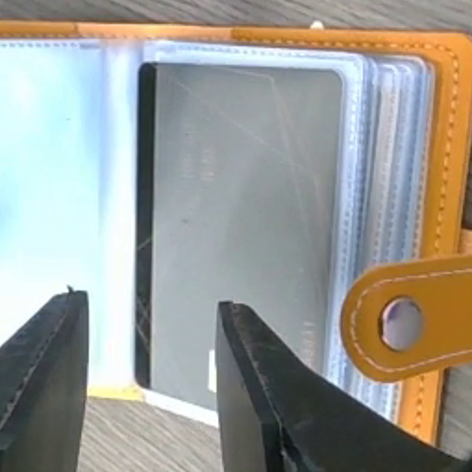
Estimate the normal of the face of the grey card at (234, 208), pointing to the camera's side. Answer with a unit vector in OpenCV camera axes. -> [-0.47, 0.19, -0.86]
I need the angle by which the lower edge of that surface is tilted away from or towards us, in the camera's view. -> 11 deg away from us.
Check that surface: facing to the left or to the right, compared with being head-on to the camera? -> To the left.
